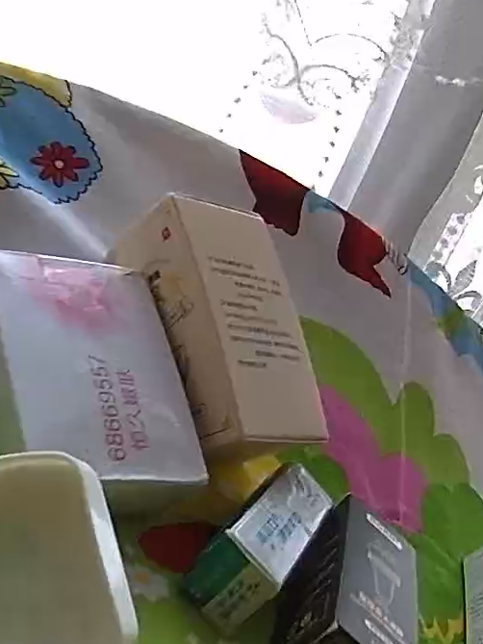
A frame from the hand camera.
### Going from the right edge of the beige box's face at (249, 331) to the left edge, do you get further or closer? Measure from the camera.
Closer.

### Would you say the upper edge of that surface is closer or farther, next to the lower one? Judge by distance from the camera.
Farther.

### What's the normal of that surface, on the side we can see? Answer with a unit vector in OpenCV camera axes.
x=0.66, y=-0.38, z=-0.65

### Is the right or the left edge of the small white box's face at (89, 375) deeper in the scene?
Right.

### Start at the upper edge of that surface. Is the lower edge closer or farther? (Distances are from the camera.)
Closer.

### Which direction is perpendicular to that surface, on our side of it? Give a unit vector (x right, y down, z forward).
x=0.64, y=-0.54, z=-0.56

